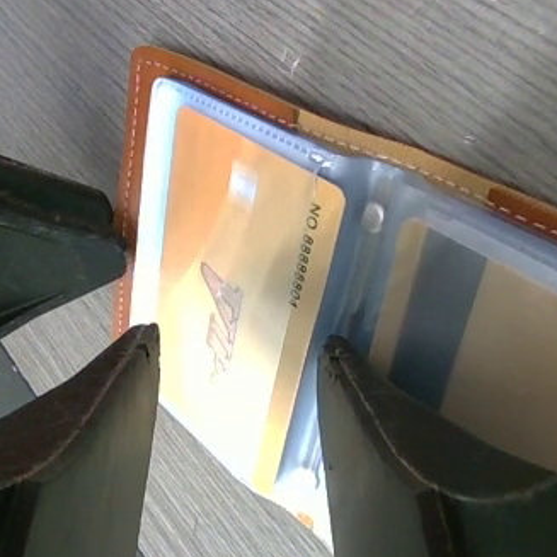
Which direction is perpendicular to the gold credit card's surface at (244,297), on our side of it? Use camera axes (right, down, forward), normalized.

x=-0.67, y=0.27, z=-0.69

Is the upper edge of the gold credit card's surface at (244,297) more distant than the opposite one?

no

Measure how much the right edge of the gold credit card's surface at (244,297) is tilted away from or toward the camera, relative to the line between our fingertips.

toward by 44°

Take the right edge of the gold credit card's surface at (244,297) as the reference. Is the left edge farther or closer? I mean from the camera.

farther

